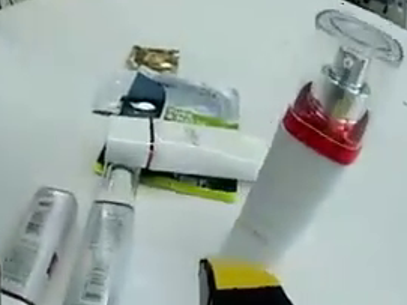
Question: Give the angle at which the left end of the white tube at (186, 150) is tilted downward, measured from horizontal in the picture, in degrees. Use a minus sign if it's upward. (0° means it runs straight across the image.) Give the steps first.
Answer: Ends: left (107, 138); right (265, 160)
Result: -8

